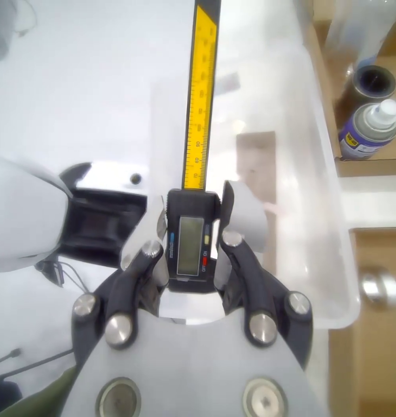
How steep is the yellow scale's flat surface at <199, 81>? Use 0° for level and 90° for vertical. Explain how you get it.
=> Normal (right, down, forward): x=0.04, y=0.23, z=-0.97
Up: x=-0.25, y=-0.18, z=-0.95
Result: 29 degrees
